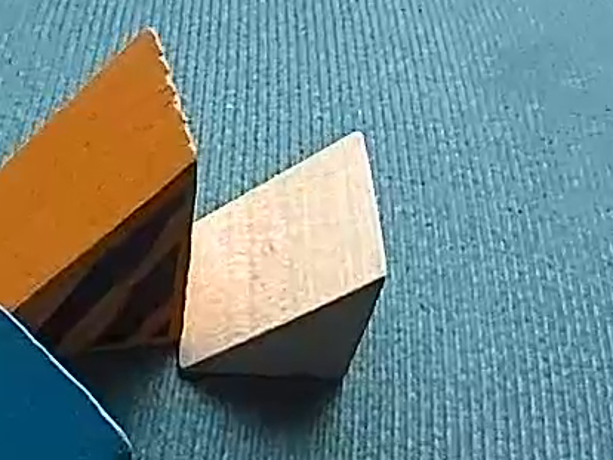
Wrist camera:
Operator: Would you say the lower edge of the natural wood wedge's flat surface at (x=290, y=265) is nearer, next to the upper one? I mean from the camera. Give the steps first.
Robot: Normal (right, down, forward): (-0.56, -0.49, -0.67)
Result: yes
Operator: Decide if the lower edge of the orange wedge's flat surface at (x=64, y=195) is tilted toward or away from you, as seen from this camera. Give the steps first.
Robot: Normal (right, down, forward): (-0.56, -0.34, -0.75)
Result: toward
